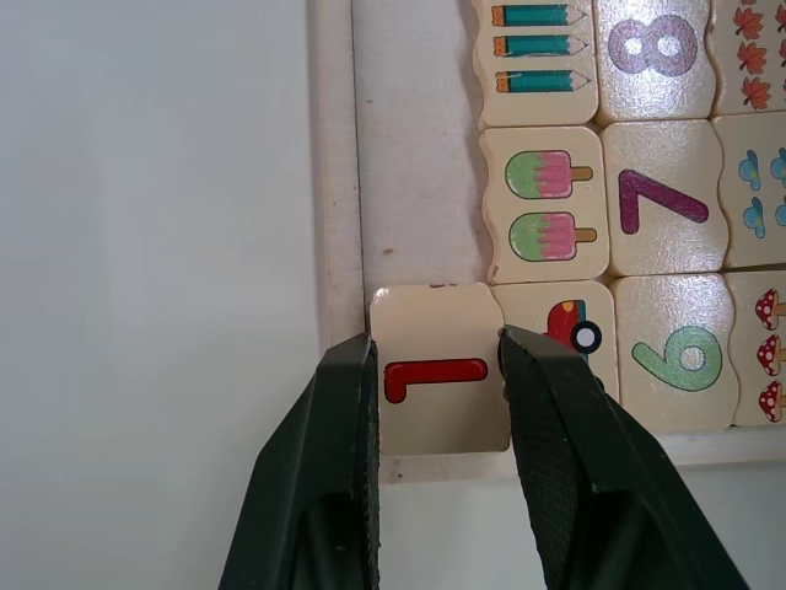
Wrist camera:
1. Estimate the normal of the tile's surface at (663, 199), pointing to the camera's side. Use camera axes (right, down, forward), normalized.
(0.06, -0.01, -1.00)
